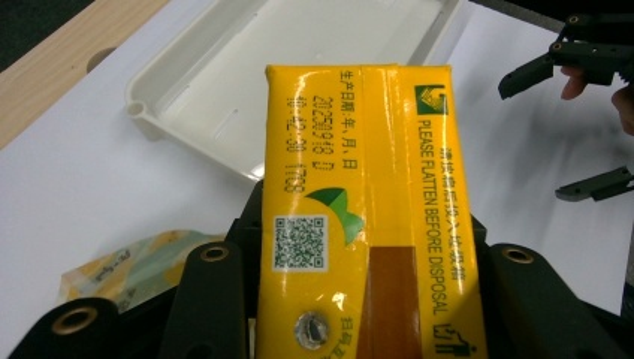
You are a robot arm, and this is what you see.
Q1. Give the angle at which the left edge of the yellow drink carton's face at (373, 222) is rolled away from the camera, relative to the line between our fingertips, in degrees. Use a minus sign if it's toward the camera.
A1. -1

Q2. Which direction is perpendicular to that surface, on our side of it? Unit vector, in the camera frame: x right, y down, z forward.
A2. [0.01, -0.25, -0.97]

